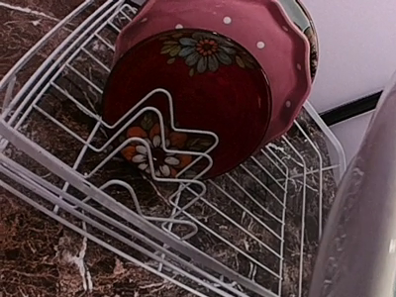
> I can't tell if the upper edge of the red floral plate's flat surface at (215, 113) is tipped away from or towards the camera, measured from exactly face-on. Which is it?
towards
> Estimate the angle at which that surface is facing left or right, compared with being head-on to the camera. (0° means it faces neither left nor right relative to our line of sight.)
left by 1 degree
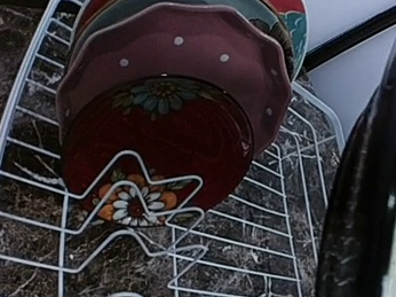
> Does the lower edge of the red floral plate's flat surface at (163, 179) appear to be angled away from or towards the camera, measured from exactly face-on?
away
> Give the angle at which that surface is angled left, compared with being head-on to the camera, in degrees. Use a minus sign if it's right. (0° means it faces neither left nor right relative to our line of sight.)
-10
